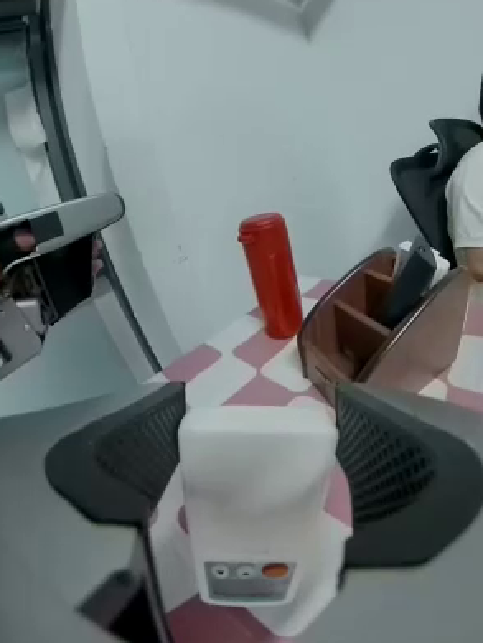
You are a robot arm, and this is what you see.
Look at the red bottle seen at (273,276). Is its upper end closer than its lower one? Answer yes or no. Yes
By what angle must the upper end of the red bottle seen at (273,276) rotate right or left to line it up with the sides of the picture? Turn it 13° right
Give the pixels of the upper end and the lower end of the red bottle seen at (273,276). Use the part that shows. (259,214) and (287,339)
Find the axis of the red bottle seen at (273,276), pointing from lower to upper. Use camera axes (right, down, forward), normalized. (-0.25, -0.82, -0.51)
